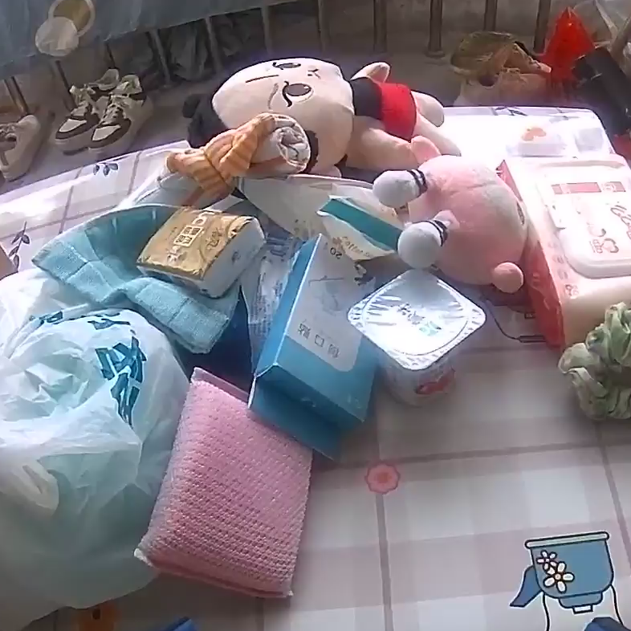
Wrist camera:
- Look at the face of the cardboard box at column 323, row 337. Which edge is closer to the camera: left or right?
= The left edge.
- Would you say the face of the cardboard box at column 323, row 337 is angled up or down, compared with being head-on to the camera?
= Up.
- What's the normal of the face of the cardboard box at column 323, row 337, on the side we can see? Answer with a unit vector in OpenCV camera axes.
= (0.61, -0.38, -0.69)
